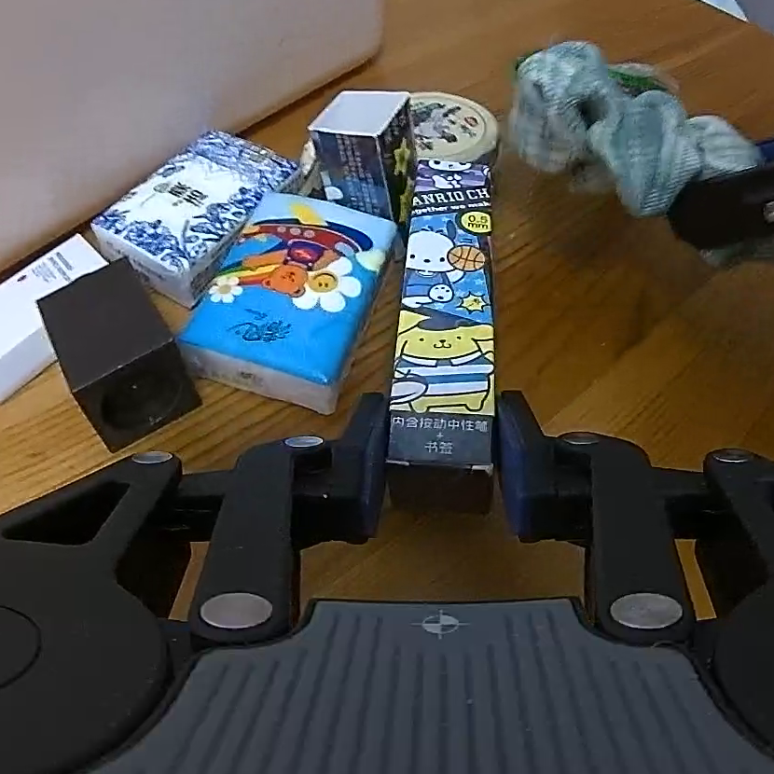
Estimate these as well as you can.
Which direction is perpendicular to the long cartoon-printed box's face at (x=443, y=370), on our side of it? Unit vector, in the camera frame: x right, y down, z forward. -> x=-0.05, y=-0.66, z=-0.75
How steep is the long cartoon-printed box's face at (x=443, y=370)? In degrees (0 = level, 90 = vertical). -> 7 deg
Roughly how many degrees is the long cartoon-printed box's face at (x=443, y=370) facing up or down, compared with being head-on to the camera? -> 42 deg up
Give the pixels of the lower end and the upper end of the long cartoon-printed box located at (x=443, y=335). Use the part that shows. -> (x=437, y=509) and (x=448, y=160)
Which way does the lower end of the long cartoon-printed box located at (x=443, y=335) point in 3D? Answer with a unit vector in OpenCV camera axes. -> x=-0.08, y=0.74, z=-0.67
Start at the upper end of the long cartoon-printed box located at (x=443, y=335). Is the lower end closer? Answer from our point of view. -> yep
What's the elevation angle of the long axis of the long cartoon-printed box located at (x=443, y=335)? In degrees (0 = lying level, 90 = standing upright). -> 8 deg
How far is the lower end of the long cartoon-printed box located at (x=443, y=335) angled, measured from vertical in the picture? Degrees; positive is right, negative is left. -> -2
